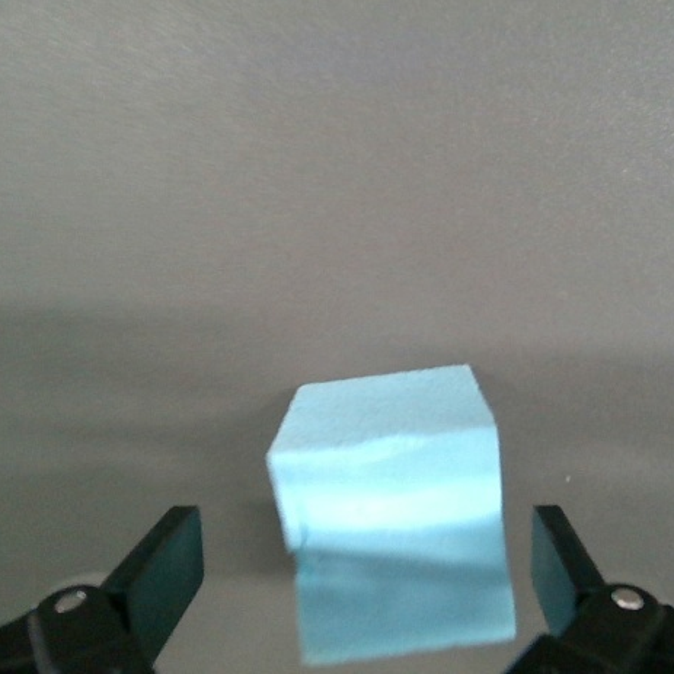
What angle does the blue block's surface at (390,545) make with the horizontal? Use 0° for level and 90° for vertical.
5 deg.
